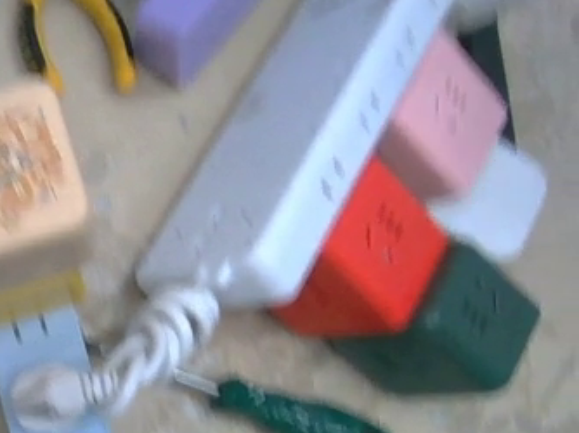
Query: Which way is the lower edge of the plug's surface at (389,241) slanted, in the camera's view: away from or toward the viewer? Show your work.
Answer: Normal (right, down, forward): [0.71, -0.20, -0.68]
Result: Toward.
